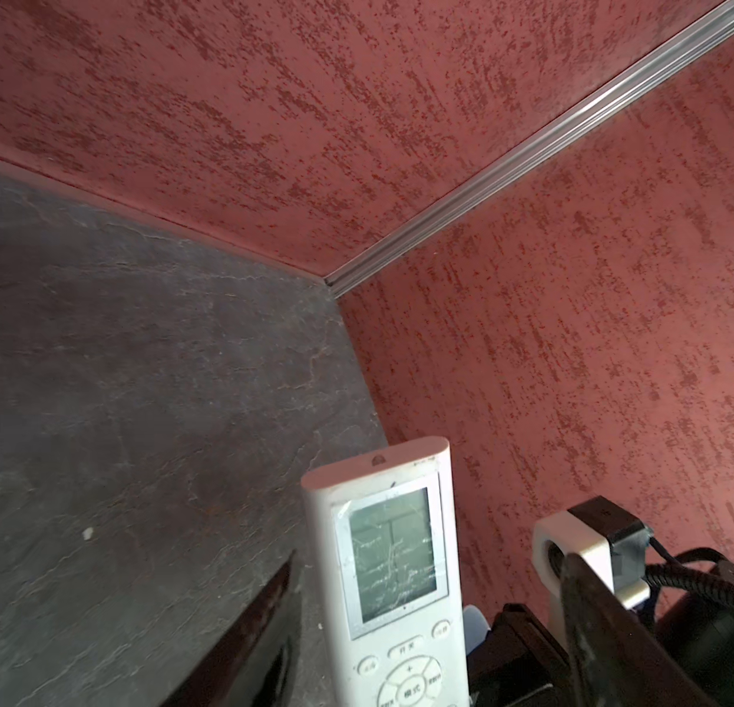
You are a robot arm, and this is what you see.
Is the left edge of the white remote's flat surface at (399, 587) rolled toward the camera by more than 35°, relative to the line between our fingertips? No.
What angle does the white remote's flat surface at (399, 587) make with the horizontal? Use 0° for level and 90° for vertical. 54°.
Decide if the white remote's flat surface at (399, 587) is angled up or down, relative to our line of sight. Down.
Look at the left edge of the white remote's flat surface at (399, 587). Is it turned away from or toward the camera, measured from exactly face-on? Toward.
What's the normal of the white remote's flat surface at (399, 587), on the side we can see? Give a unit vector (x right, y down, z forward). [0.30, 0.15, -0.94]
